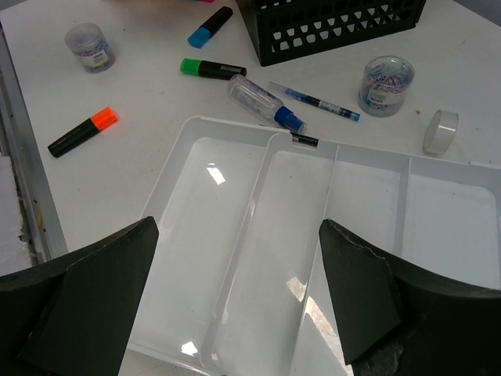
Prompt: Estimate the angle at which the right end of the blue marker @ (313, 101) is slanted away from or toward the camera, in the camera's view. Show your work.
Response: Ends: right (359, 118); left (269, 84)
Axis, left to right (right, down, forward): x=0.84, y=0.43, z=-0.34
Result: toward by 16 degrees

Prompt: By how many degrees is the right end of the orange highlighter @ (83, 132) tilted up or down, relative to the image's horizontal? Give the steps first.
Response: Ends: right (113, 112); left (51, 153)
Result: up by 33 degrees

